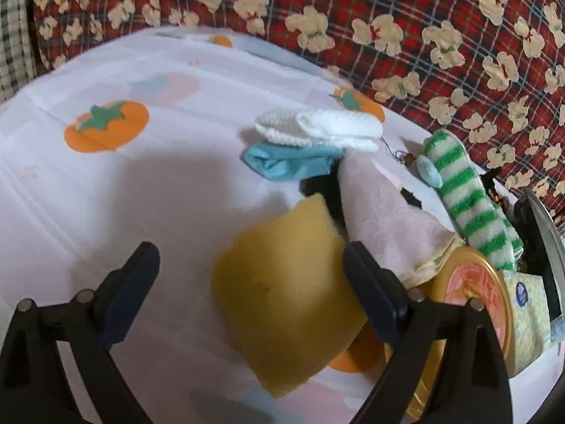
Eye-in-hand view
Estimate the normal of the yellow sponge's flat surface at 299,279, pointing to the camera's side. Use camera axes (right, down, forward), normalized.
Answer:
[0.24, -0.53, -0.81]
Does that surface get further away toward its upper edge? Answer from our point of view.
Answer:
yep
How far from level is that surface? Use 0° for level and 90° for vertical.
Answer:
4°
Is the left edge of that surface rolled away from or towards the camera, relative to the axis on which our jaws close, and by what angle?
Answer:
towards by 7°
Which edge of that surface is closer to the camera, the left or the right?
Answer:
left
